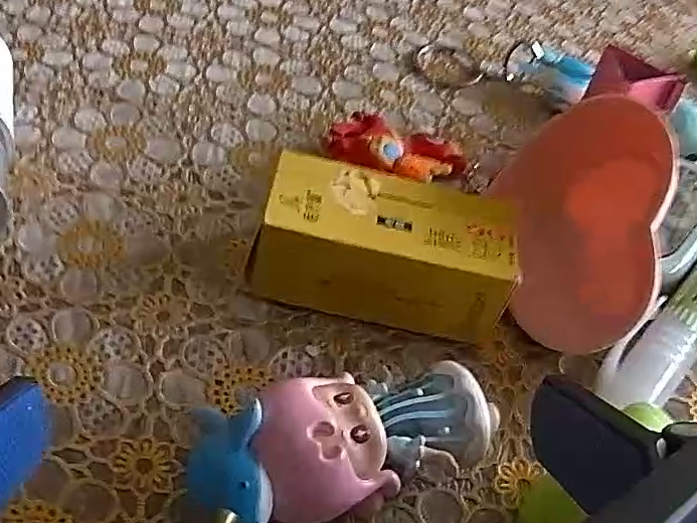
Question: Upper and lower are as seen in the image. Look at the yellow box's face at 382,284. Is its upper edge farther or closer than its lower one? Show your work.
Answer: Normal (right, down, forward): (-0.11, 0.70, -0.71)
Result: Closer.

